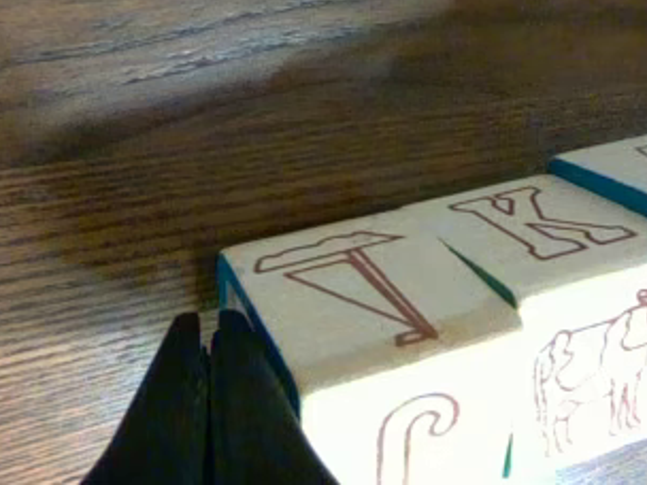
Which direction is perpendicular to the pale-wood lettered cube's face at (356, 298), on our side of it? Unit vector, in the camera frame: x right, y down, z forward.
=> (0.05, -0.81, -0.58)
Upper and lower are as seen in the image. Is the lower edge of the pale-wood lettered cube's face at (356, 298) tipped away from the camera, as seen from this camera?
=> nope
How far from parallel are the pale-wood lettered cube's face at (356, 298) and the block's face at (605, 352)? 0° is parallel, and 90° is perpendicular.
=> 81°
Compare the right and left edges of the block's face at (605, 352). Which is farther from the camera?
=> right
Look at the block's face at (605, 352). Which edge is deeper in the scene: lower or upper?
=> lower
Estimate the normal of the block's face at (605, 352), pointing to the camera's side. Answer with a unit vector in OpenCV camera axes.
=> (0.43, 0.41, -0.81)
